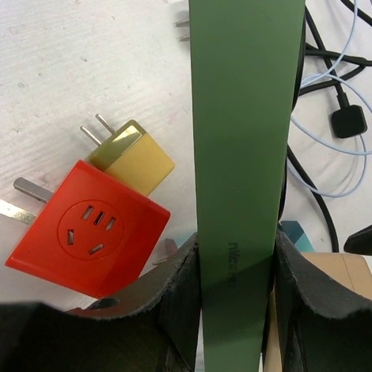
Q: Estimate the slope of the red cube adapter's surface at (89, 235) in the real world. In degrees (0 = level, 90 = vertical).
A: 0 degrees.
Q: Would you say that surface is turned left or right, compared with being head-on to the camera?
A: Right.
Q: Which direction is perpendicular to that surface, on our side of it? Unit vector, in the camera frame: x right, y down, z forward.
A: [0.41, -0.09, -0.91]
